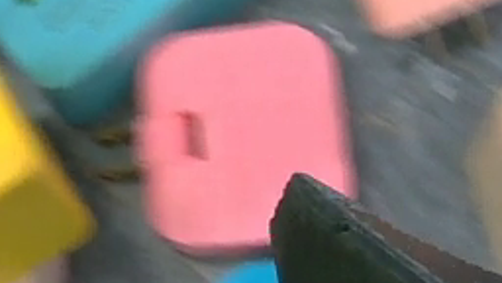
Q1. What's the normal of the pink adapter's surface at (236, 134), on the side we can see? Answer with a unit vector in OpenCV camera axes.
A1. (-0.05, -0.32, -0.95)

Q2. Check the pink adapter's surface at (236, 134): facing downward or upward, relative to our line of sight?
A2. up

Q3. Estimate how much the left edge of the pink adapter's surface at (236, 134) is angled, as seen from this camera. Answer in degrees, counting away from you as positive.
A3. 4

